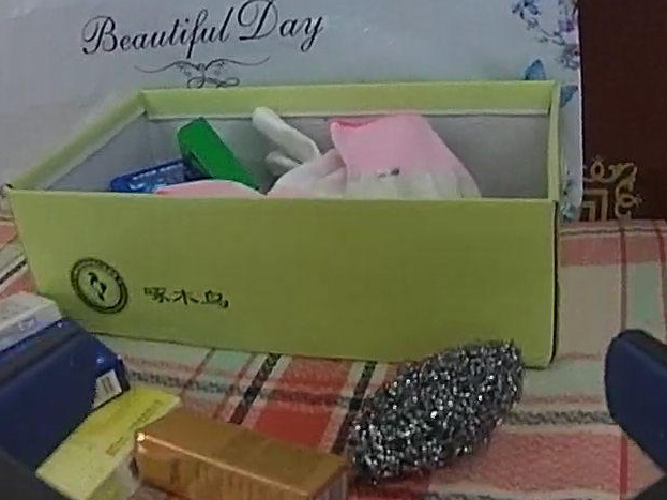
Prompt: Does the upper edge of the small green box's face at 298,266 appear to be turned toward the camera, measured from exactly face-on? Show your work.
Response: Normal (right, down, forward): x=-0.26, y=0.52, z=-0.82
Result: Yes.

